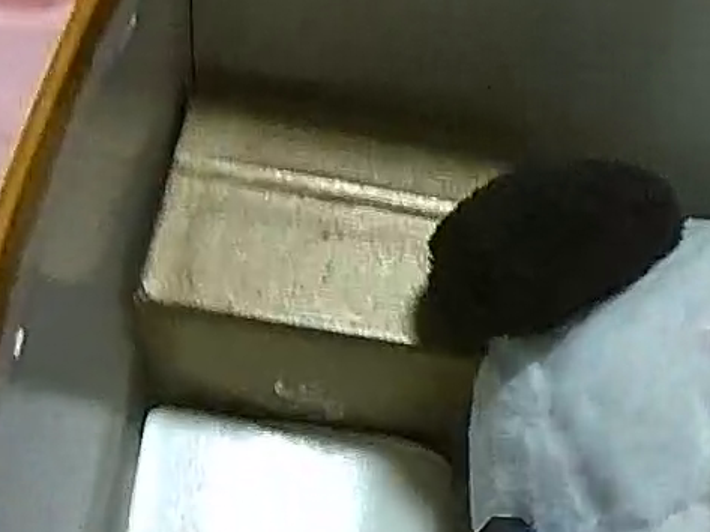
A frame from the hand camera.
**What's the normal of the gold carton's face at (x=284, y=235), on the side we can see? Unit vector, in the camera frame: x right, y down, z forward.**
[0.09, -0.44, -0.89]

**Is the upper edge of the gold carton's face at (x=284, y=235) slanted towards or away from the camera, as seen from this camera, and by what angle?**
Away by 28 degrees.

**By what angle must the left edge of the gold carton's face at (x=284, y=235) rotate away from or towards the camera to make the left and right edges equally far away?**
Turn it away from the camera by 2 degrees.

